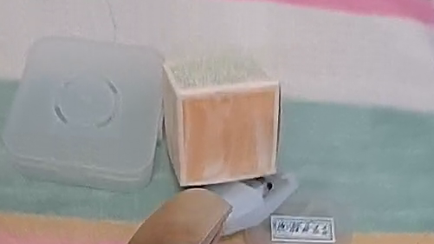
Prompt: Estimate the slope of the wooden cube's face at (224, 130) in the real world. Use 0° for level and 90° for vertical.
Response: 54 deg

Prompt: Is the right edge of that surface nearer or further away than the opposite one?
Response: further away

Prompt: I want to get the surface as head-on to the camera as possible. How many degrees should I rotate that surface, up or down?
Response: turn it up by 25 deg

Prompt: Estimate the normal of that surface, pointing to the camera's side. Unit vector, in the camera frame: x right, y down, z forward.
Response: [0.21, 0.40, -0.89]

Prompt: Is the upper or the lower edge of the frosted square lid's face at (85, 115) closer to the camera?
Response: the lower edge

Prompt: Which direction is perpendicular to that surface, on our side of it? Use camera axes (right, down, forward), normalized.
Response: [0.15, -0.49, -0.86]

